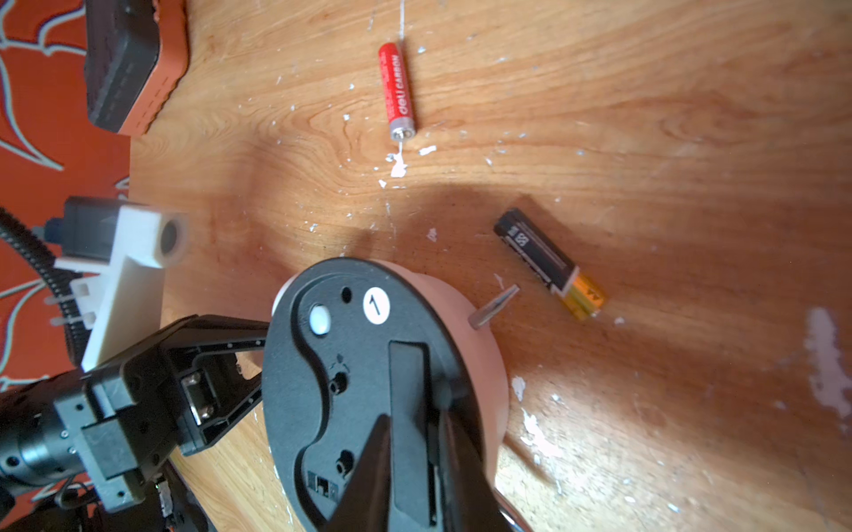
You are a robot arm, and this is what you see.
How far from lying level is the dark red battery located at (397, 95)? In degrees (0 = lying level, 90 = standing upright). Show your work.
Ends: lower (404, 141); upper (388, 42)
Axis, upper to lower (right, down, forward): [0.17, 0.98, -0.08]
Up: [-0.54, 0.01, -0.84]
Result: 1 degree
